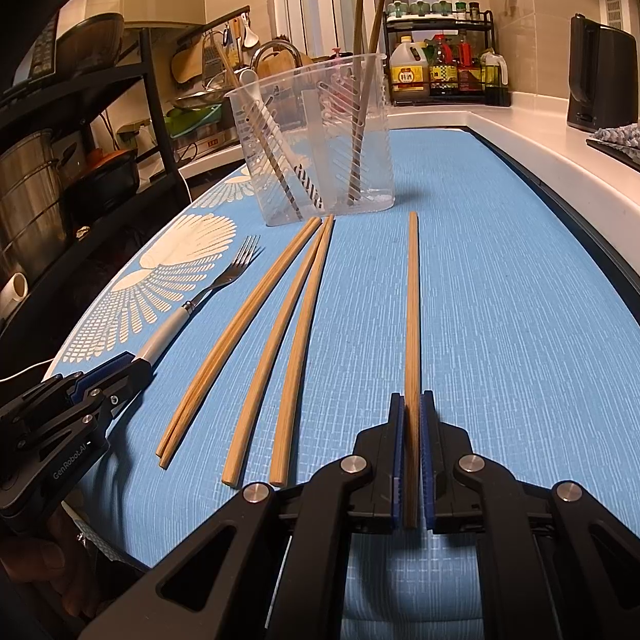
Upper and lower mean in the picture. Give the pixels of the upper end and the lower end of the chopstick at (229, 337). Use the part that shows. (319, 219) and (160, 466)
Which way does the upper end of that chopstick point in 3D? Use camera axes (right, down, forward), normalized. (0.33, -0.67, 0.67)
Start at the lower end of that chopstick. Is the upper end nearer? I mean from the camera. No
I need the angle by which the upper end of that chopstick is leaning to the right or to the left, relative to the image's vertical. 33 degrees to the right
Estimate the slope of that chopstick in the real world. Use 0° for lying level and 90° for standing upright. 1 degree
